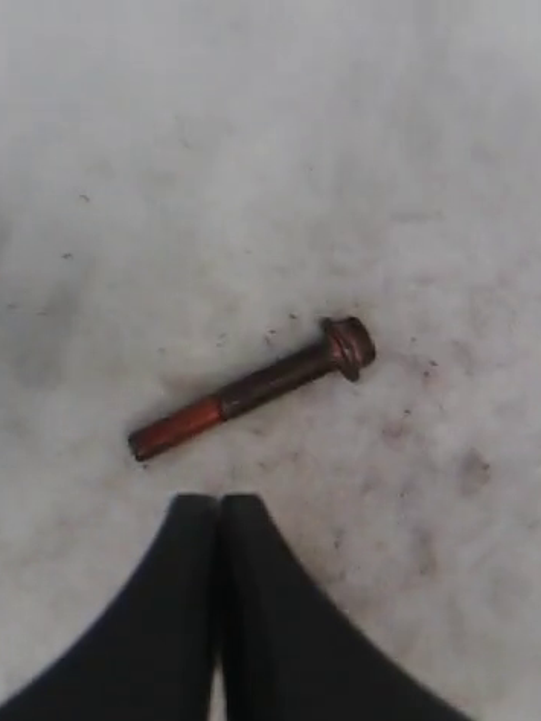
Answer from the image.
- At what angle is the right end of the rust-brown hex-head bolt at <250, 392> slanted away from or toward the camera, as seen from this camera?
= 3 degrees toward the camera
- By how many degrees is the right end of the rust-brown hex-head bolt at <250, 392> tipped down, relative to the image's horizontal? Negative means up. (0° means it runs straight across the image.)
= -26
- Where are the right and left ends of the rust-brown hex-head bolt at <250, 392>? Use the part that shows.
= <369, 335> and <131, 449>
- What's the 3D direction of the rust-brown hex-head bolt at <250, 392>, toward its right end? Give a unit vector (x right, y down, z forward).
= [0.90, -0.44, -0.01]
